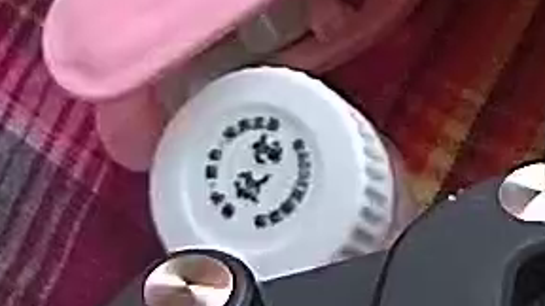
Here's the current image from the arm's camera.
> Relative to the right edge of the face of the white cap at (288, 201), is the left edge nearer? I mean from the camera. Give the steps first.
Normal (right, down, forward): (-0.42, -0.32, -0.85)
Result: No
